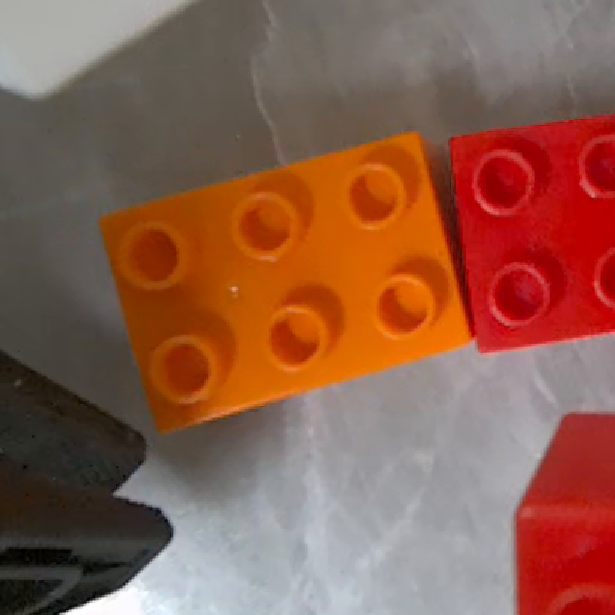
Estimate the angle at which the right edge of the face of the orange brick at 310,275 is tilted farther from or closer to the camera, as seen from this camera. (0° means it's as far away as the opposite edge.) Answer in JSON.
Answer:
{"direction": "closer", "degrees": 13}
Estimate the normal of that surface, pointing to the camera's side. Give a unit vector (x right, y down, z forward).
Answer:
(-0.23, 0.04, -0.97)
